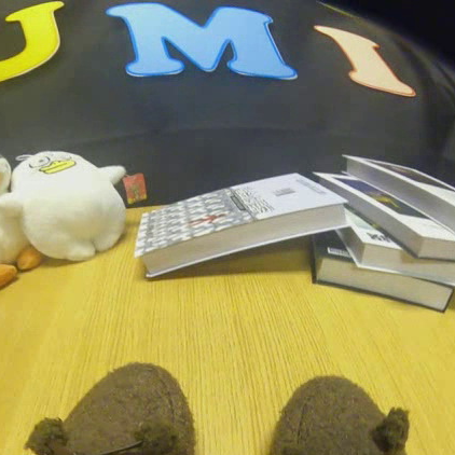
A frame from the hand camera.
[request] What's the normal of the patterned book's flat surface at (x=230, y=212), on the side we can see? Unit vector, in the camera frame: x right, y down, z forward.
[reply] x=-0.30, y=-0.88, z=-0.37
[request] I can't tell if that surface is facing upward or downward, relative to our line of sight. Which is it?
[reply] Upward.
